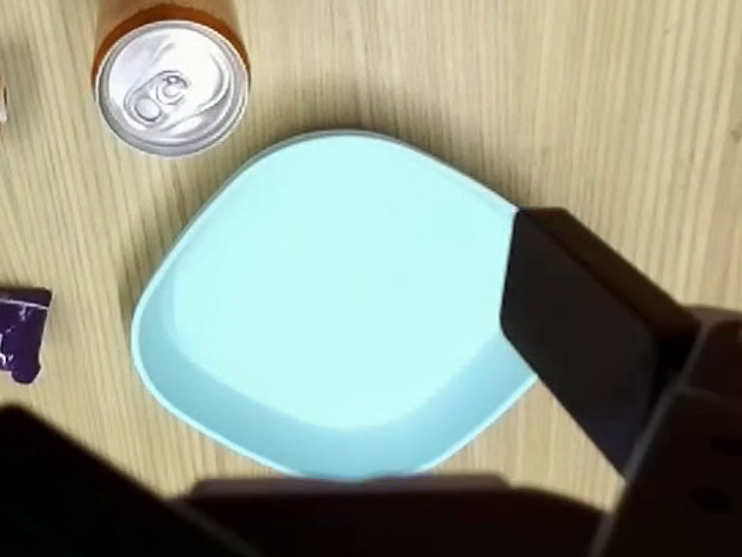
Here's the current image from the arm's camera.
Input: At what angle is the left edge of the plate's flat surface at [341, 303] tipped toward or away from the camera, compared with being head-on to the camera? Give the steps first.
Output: Normal (right, down, forward): (0.19, 0.56, -0.81)
Result: 12 degrees toward.
